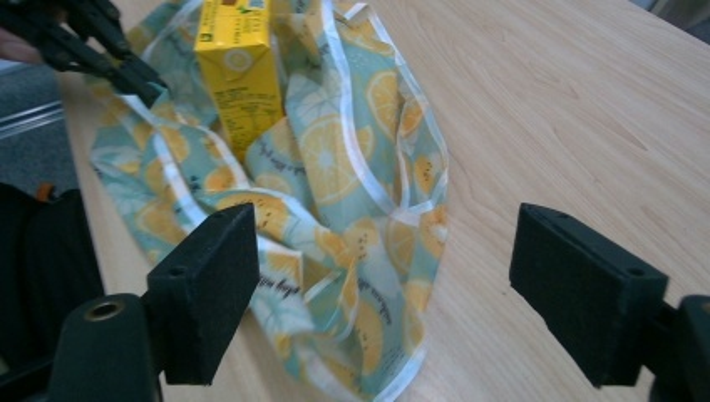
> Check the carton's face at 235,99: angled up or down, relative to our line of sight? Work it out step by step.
Normal (right, down, forward): x=0.18, y=0.82, z=-0.54
Result: down
